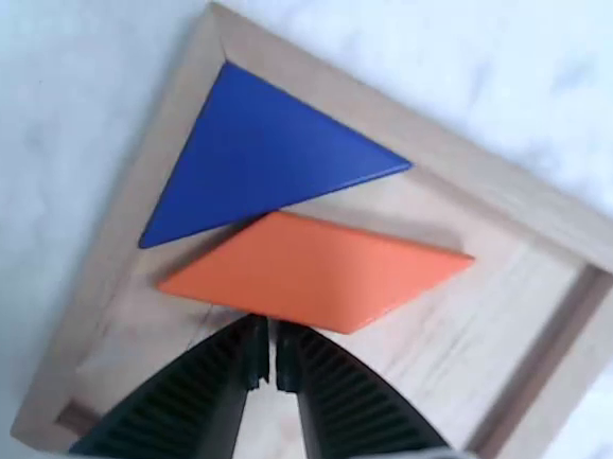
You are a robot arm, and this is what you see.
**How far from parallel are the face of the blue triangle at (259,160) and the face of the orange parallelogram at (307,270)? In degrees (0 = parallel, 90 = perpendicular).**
3 deg

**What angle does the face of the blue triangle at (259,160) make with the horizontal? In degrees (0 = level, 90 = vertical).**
1 deg

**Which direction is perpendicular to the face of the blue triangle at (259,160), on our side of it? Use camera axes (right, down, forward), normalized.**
(0.00, 0.12, -0.99)

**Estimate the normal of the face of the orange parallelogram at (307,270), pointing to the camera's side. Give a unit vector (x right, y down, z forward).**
(0.00, 0.17, -0.98)

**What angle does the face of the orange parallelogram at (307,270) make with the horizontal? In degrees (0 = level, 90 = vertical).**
3 deg

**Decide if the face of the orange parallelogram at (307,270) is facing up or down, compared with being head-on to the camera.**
down

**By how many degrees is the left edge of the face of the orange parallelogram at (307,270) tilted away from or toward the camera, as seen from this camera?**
0 deg

